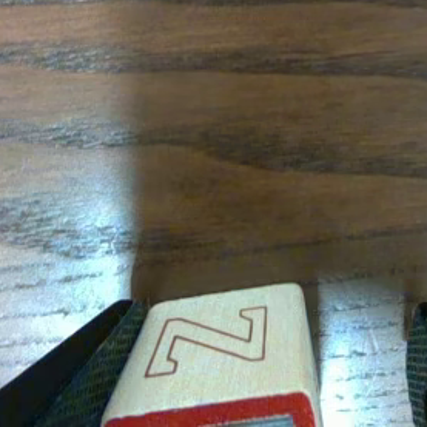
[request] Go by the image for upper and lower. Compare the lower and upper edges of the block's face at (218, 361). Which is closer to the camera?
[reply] The lower edge.
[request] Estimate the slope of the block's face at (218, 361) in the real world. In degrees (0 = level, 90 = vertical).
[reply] 89 degrees.
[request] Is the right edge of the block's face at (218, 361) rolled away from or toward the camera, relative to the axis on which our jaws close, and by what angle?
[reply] 9 degrees toward the camera.
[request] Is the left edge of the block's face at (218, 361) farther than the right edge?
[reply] Yes.
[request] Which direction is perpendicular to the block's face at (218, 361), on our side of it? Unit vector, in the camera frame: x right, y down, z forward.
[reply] [-0.18, -0.92, -0.34]
